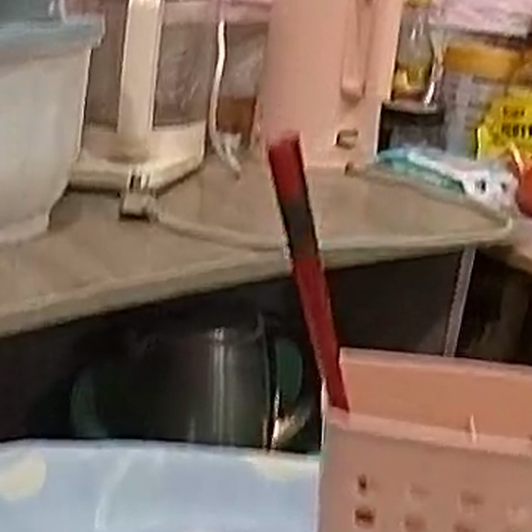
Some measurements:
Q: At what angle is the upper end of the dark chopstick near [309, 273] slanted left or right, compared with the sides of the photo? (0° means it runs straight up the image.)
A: left by 12 degrees
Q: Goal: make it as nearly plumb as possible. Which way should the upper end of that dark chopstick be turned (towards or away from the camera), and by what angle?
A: turn it away from the camera by 5 degrees
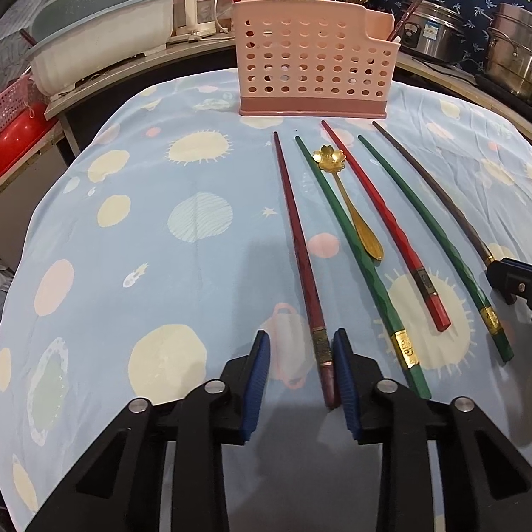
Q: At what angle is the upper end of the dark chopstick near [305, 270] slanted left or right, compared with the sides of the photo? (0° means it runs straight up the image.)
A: left by 12 degrees
